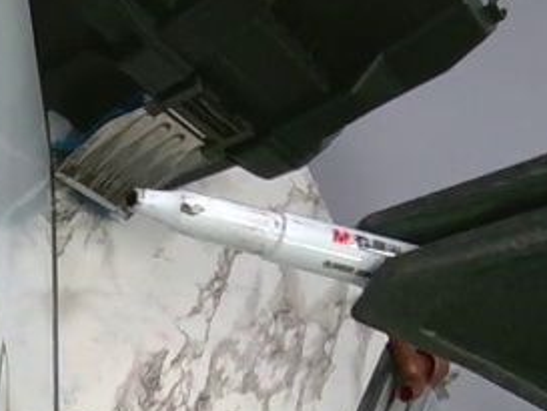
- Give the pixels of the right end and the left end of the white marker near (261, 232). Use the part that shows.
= (403, 271) and (130, 196)
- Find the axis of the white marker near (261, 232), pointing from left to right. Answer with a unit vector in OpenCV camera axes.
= [0.89, 0.29, 0.34]
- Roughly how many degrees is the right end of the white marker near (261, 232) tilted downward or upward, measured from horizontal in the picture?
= Down by 15°
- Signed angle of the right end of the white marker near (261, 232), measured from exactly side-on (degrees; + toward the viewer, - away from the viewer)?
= -20
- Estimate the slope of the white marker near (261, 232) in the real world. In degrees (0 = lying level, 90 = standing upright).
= 31°
